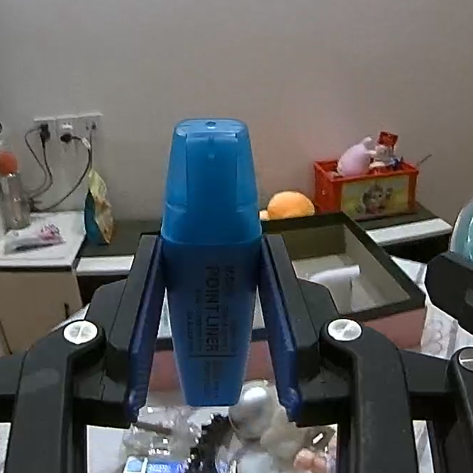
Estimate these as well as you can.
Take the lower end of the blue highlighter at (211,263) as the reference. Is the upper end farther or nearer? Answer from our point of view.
Nearer.
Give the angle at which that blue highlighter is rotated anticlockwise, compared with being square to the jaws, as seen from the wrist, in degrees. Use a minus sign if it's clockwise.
1
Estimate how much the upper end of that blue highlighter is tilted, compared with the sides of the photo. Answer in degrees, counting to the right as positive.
0
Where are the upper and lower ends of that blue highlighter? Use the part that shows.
(211,119) and (210,406)
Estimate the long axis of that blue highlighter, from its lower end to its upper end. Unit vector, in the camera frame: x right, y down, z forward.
(0.03, -0.86, -0.51)
